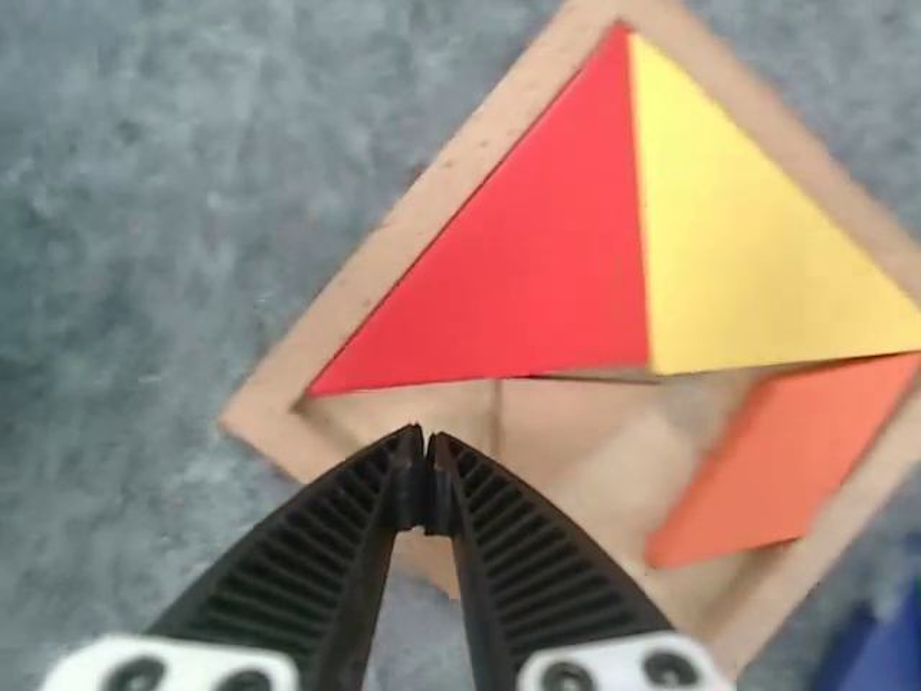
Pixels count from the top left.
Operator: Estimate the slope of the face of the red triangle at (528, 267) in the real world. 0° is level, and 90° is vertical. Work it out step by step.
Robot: Normal (right, down, forward): [0.10, 0.07, -0.99]
Up: [0.11, 0.08, -0.99]
Result: 1 degree.
